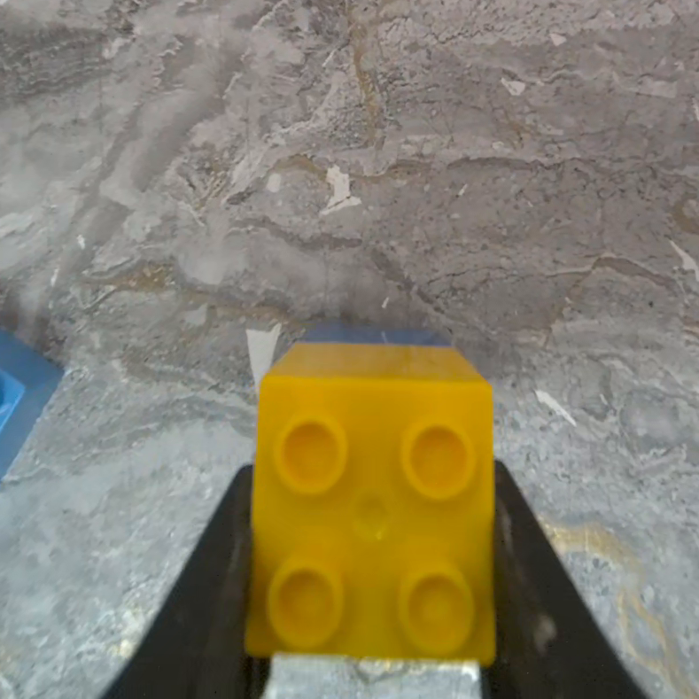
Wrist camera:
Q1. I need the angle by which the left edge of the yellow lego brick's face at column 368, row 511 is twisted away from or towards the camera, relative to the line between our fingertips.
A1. 2 degrees towards

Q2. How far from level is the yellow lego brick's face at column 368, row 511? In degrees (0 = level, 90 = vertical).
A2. 5 degrees

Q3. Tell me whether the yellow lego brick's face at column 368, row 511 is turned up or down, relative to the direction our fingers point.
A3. Up

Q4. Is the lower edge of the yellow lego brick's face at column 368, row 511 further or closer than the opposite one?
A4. Further

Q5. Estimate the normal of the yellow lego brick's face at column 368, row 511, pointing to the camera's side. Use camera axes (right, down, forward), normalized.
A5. x=-0.02, y=0.07, z=-1.00

